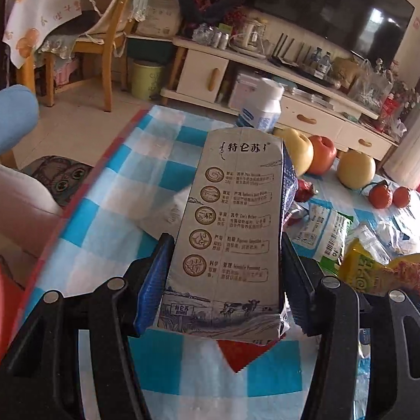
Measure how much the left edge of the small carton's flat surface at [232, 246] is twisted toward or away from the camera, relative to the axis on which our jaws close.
Away by 4 deg.
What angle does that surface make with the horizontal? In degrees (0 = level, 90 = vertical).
24 deg.
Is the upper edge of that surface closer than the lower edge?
No.
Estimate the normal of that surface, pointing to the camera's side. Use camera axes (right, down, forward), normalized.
[-0.12, -0.50, -0.86]
